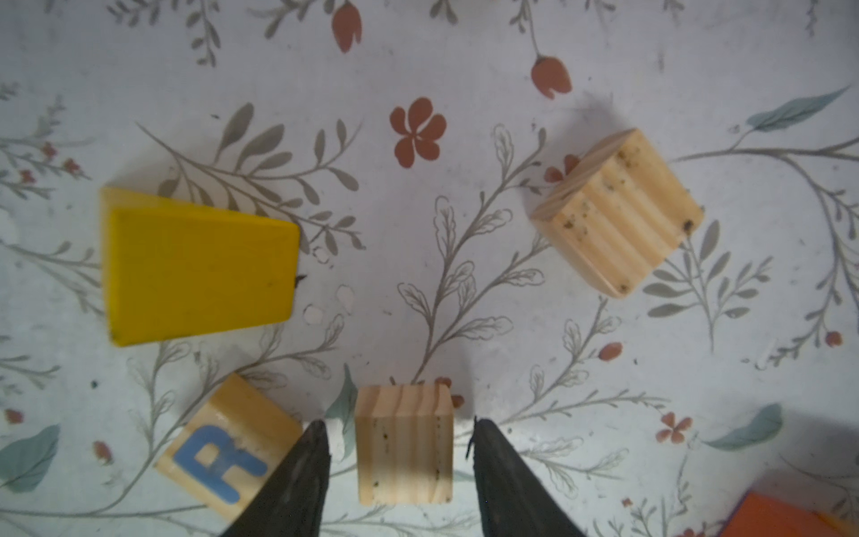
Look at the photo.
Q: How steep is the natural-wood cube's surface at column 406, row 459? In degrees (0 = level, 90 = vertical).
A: 4°.
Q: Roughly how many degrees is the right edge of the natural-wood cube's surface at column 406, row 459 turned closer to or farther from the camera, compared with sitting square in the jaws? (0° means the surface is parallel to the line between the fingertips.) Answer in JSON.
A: {"direction": "farther", "degrees": 1}
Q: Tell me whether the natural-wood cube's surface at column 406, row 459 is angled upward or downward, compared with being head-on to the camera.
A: Down.
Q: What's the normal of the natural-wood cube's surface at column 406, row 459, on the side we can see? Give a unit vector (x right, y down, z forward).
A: [0.10, 0.16, -0.98]
